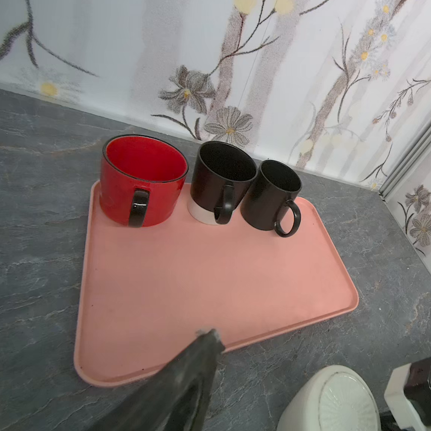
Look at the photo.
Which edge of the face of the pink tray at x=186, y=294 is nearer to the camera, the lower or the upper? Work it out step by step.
Normal (right, down, forward): x=0.28, y=-0.67, z=-0.69
Result: lower
